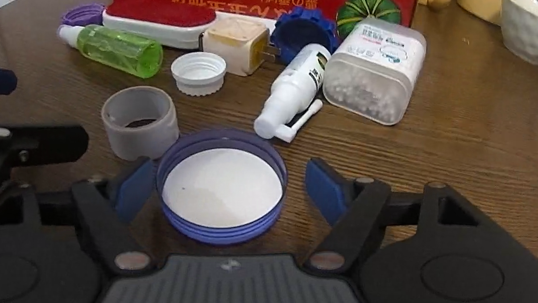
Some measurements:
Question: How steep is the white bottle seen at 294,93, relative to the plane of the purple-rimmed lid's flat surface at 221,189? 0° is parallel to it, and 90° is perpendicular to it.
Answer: 9 degrees

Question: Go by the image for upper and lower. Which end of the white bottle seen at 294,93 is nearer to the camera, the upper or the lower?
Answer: lower

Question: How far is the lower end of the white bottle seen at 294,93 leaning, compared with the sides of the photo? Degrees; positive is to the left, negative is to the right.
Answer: 27

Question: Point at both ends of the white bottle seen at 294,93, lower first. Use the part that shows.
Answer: 269,142 and 319,44

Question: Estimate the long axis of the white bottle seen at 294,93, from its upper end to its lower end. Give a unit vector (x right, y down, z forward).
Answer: x=-0.40, y=0.77, z=-0.50

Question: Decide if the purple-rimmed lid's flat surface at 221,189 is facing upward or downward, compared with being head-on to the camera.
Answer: up

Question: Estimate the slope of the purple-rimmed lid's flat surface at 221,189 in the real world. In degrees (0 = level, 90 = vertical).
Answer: 4 degrees

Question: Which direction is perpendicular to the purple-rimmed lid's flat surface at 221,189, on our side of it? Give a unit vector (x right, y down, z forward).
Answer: x=0.00, y=-0.68, z=-0.73

